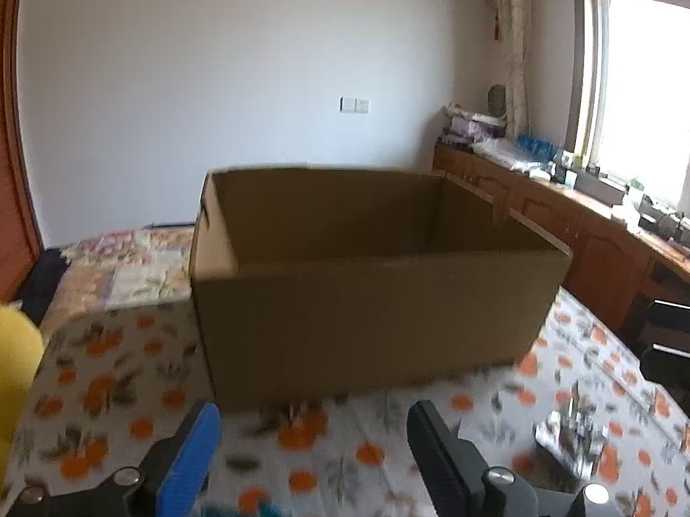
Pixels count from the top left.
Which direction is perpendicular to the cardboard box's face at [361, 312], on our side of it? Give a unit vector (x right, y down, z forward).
x=0.30, y=0.50, z=-0.81

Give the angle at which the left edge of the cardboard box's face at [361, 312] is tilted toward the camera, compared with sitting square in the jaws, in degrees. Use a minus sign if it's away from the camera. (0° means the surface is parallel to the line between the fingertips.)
13

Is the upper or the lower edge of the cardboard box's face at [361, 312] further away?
Lower

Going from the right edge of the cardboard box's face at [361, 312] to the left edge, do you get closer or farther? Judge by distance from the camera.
Closer

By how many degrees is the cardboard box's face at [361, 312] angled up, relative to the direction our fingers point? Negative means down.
-25

